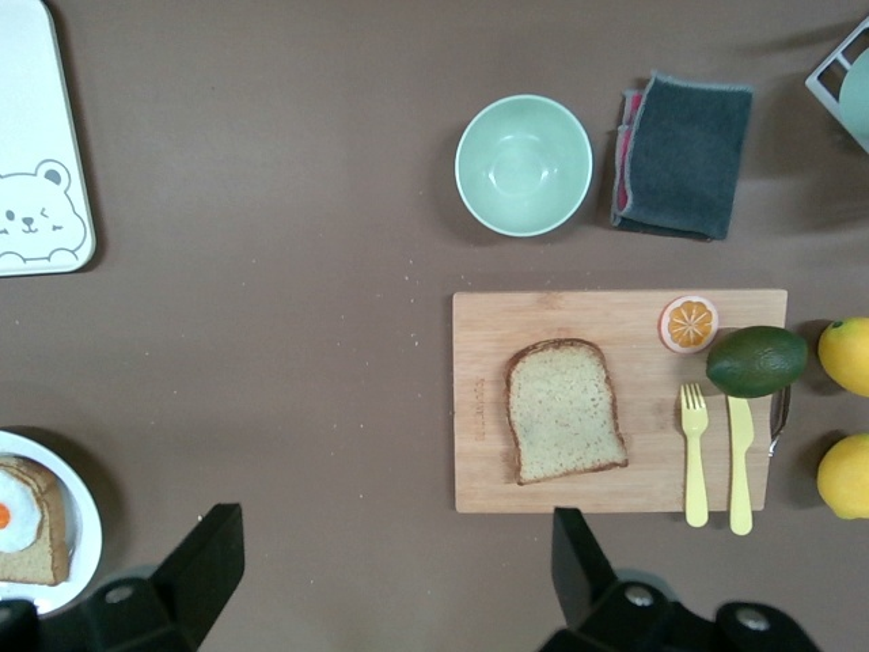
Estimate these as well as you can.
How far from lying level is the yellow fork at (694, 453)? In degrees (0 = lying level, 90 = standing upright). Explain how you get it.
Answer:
Ends: lower (696, 526); upper (692, 383)
Axis, upper to lower (right, down, forward): [0.14, 0.96, 0.23]
Up: [-0.05, 0.18, -0.98]
Result: 3 degrees.
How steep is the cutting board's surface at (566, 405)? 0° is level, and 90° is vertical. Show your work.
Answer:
Normal (right, down, forward): [-0.04, 0.19, -0.98]
Up: [-0.05, 0.18, -0.98]
Result: 1 degree.
